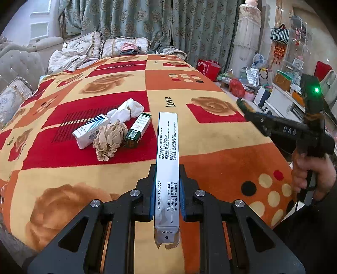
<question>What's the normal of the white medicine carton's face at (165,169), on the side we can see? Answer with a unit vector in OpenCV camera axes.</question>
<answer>(0.18, -0.53, -0.83)</answer>
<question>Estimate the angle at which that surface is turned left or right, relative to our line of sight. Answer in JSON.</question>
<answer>{"direction": "right", "degrees": 10}</answer>
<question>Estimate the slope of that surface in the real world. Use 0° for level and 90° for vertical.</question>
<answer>14 deg.</answer>
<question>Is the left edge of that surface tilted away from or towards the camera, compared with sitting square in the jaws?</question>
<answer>Towards.</answer>
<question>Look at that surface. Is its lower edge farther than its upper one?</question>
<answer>No.</answer>
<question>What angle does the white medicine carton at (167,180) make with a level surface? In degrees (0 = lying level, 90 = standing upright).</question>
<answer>14 deg.</answer>
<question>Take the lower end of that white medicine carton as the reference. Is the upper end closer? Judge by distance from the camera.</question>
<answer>No.</answer>
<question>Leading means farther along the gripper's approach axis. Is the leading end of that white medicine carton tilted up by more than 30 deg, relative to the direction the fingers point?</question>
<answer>Yes.</answer>
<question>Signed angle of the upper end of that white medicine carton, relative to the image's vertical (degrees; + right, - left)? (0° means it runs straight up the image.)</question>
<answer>2</answer>
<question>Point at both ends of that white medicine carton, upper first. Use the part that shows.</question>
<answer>(169,112) and (165,247)</answer>
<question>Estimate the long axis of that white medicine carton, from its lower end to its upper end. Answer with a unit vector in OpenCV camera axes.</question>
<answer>(0.02, -0.84, 0.54)</answer>
